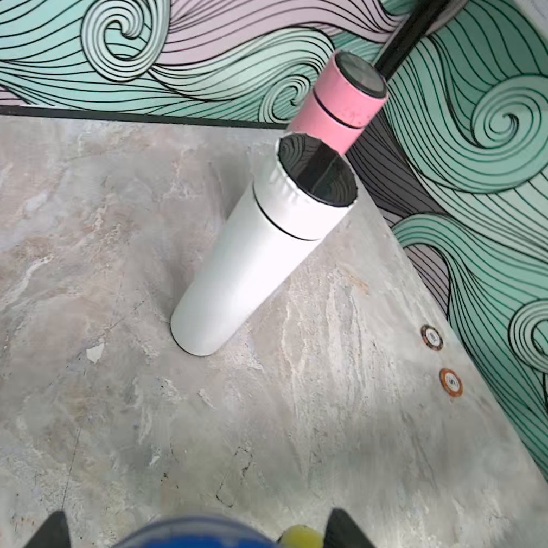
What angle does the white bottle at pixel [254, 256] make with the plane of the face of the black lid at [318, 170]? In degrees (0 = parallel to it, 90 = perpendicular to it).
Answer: 89 deg
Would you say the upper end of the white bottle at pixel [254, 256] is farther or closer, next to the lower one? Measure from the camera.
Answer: Closer
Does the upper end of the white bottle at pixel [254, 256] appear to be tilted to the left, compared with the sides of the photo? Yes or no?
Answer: No
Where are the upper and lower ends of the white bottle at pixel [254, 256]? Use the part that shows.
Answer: [335, 150] and [183, 349]
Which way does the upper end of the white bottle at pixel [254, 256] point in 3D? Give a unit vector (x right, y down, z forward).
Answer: [0.50, -0.53, -0.68]
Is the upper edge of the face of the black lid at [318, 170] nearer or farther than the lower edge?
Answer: Farther
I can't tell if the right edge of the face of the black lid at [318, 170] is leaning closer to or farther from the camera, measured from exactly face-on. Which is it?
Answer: Farther
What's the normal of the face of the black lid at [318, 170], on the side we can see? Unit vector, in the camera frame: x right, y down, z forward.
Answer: [0.50, -0.52, -0.69]
